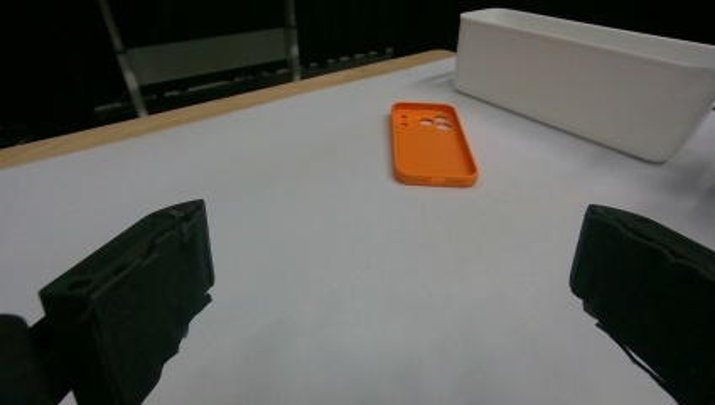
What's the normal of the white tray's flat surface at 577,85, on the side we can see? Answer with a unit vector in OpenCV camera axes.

(-0.76, 0.42, -0.50)

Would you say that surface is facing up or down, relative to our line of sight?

down

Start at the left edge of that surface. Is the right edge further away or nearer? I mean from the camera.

nearer

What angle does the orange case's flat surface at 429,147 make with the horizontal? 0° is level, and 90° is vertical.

1 degree

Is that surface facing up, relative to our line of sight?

yes

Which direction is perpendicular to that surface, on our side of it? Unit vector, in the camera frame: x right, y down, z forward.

(0.03, -0.78, -0.62)

